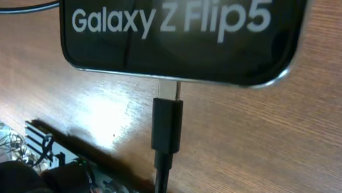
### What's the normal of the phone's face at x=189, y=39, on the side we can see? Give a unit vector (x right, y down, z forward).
[-0.45, 0.07, -0.89]

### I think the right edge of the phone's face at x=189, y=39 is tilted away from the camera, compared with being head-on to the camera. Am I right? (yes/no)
No.

